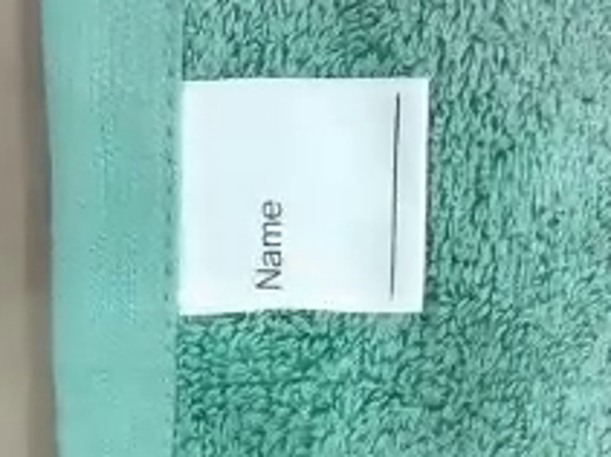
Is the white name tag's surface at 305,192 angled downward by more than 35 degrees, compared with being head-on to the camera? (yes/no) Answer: no
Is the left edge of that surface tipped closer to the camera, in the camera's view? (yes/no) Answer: yes
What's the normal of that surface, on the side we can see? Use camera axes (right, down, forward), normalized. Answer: (0.25, 0.33, -0.91)
